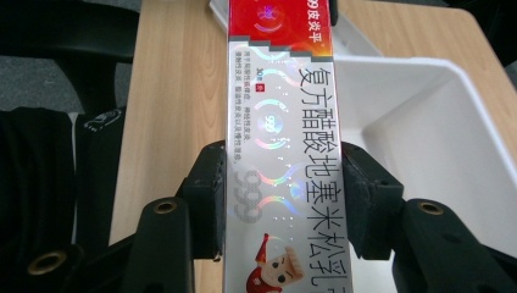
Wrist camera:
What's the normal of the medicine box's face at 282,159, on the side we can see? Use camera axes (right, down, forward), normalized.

(0.00, -0.23, -0.97)

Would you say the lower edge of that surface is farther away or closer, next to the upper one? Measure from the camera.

Closer.

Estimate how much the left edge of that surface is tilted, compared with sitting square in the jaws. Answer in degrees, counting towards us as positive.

0

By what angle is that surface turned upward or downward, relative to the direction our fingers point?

Upward by 31°.

